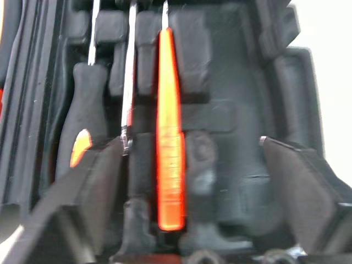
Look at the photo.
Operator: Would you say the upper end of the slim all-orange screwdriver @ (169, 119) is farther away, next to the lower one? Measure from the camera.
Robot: yes
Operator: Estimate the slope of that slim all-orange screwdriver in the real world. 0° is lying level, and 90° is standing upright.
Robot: 1°
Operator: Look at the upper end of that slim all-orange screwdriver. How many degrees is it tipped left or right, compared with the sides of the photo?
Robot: left by 2°
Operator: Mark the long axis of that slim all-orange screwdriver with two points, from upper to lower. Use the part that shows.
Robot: (166, 1) and (173, 231)
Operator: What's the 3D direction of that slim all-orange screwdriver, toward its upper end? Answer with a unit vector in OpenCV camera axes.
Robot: x=-0.04, y=-0.97, z=0.26
